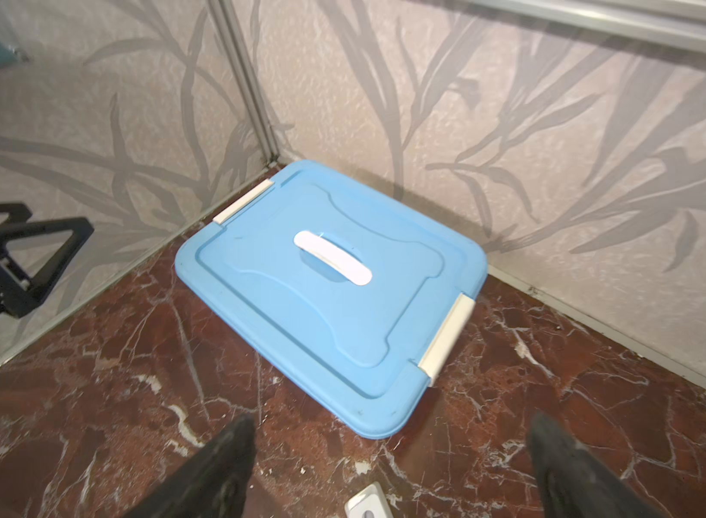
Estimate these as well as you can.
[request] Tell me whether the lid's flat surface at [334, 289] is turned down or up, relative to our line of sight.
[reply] Up.
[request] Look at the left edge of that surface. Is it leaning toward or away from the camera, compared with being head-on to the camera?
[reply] Away.
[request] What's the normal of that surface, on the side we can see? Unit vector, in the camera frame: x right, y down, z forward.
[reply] (-0.09, -0.59, -0.80)
